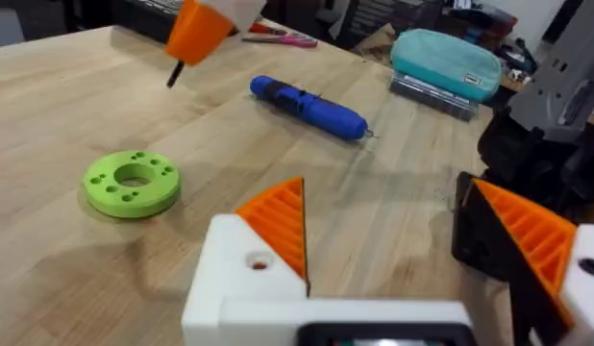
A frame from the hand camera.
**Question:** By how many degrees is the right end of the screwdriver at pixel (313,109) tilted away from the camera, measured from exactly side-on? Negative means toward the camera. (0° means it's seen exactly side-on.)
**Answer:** -18

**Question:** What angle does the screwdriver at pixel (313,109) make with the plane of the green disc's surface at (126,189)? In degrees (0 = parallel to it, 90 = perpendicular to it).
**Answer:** 1°

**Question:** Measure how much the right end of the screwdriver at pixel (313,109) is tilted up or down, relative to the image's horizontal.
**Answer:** Down by 24°

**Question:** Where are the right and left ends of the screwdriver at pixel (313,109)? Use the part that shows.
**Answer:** (374,137) and (251,82)

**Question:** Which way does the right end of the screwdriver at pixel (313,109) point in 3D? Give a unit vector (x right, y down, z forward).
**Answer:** x=0.86, y=0.44, z=-0.27

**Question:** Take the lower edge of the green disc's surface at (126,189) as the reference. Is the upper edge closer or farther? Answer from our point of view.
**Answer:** Farther

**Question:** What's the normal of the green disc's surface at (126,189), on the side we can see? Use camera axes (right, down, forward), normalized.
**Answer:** x=0.23, y=-0.77, z=-0.60

